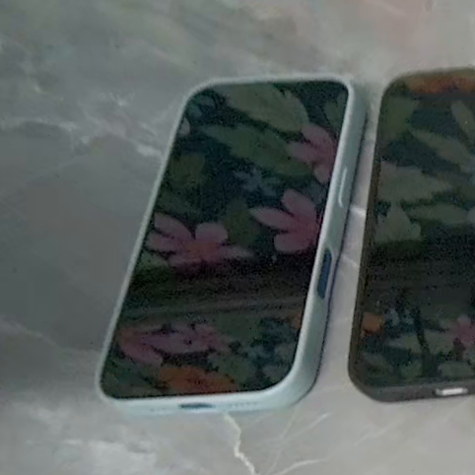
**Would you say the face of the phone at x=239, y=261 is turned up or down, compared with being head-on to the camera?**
up

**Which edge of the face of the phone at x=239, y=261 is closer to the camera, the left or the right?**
right

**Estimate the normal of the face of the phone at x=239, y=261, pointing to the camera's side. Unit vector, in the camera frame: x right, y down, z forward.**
(-0.51, -0.58, -0.63)

